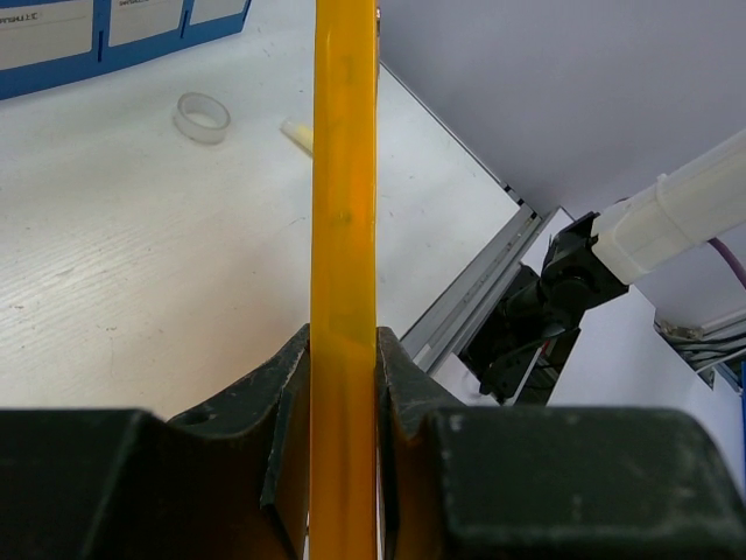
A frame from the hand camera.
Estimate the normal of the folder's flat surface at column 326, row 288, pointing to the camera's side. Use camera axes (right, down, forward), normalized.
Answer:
x=-0.06, y=-0.08, z=-0.99
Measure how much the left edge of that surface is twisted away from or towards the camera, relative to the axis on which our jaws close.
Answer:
away from the camera by 4 deg
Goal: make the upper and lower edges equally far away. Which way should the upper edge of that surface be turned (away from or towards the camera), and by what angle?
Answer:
turn it towards the camera by 4 deg
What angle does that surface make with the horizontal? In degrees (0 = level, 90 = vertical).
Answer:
43 deg
